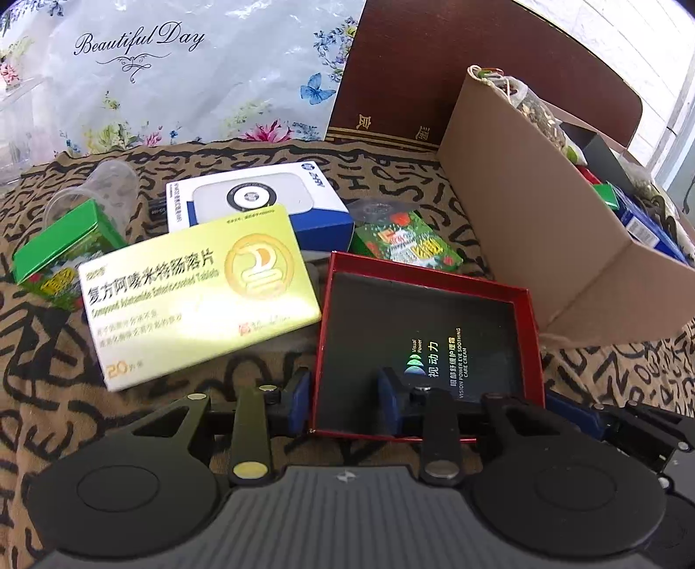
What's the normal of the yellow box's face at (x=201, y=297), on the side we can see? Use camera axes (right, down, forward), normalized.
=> [0.38, -0.17, -0.91]
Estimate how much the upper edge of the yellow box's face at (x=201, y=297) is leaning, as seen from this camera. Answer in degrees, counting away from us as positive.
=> 8
